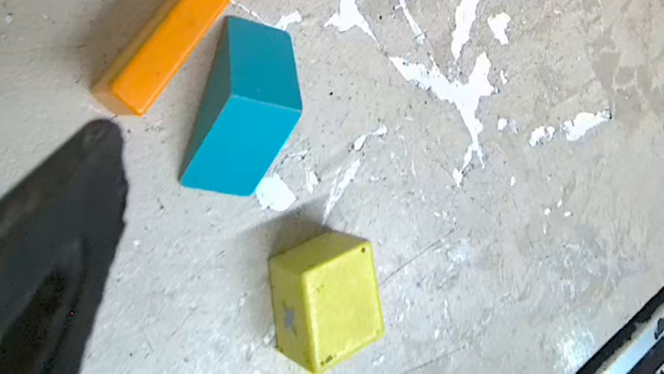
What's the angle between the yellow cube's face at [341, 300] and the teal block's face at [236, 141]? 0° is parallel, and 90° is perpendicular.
46°

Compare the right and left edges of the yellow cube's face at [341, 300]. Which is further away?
right

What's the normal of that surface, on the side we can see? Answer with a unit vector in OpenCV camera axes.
x=0.48, y=0.04, z=-0.87

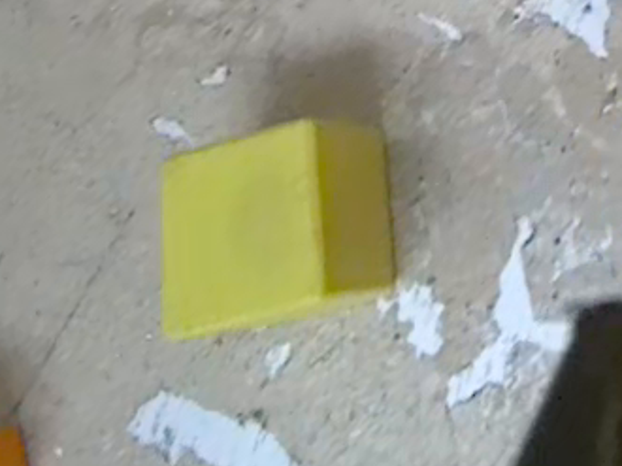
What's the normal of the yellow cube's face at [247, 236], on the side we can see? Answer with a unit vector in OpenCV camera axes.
x=-0.47, y=-0.01, z=-0.89

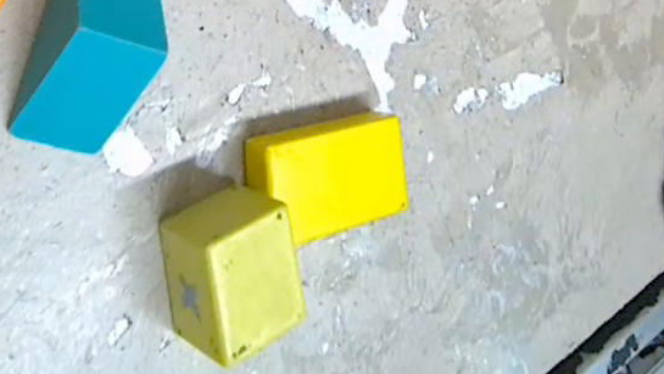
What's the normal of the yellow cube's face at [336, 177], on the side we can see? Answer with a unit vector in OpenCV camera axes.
x=0.61, y=0.19, z=-0.77

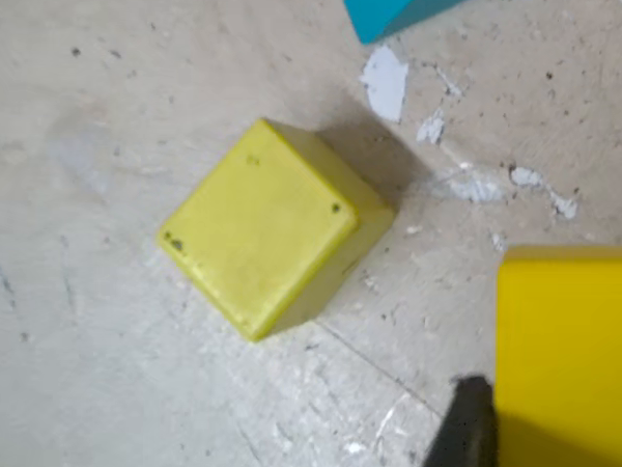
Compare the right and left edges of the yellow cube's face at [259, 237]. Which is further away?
left

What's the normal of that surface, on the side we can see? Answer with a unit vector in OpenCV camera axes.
x=-0.33, y=-0.01, z=-0.94

